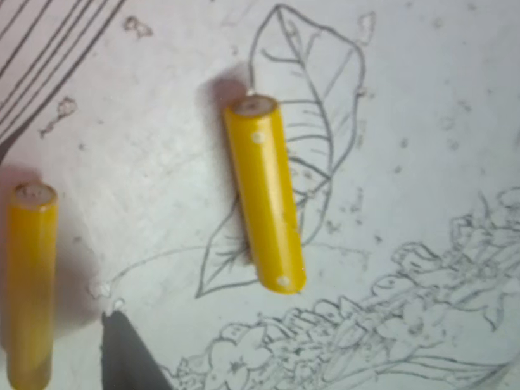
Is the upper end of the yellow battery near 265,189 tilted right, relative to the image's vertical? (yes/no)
No.

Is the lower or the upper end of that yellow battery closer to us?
The upper end.

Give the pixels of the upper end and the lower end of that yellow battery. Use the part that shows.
247,95 and 286,293

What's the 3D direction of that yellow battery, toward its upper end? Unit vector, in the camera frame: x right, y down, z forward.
[-0.12, -0.80, -0.59]

